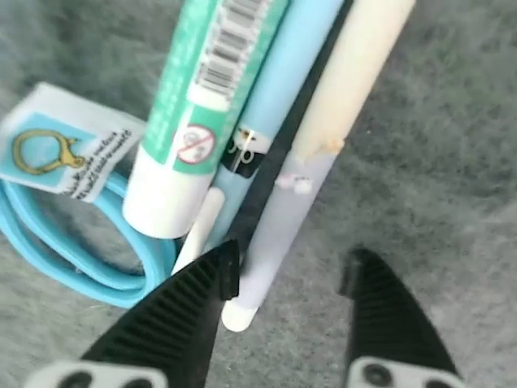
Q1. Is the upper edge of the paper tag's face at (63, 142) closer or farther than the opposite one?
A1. Closer.

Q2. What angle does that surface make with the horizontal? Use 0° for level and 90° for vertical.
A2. 25°.

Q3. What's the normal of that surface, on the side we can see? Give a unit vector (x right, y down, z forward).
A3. (0.36, 0.57, -0.73)

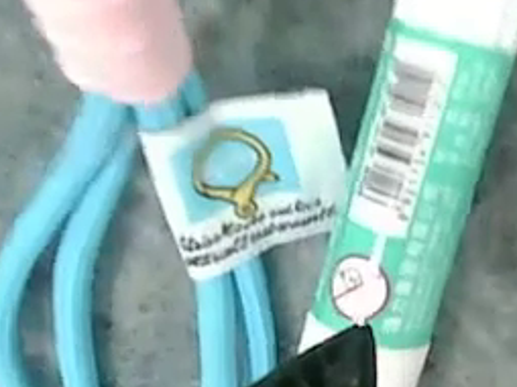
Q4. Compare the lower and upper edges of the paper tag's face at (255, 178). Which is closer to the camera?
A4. Upper.

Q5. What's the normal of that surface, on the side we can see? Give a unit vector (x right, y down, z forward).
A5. (0.15, 0.50, -0.86)

